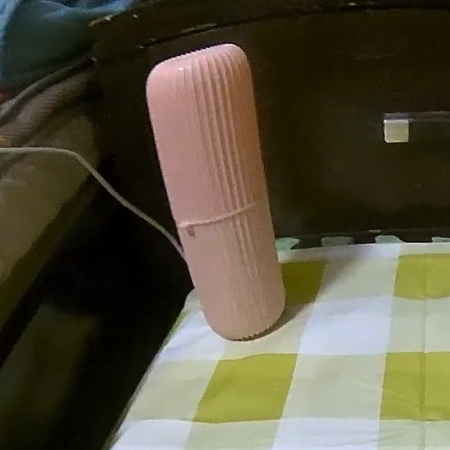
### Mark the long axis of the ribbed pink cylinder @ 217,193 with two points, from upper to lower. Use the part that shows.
195,51 and 251,336

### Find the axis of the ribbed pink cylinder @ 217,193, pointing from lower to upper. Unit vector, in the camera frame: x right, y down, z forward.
x=-0.23, y=-0.89, z=-0.39

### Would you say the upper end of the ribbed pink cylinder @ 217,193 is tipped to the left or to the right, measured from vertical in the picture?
Left.

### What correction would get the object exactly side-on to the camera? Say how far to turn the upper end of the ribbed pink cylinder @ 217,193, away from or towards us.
Turn it away from us by 21 degrees.

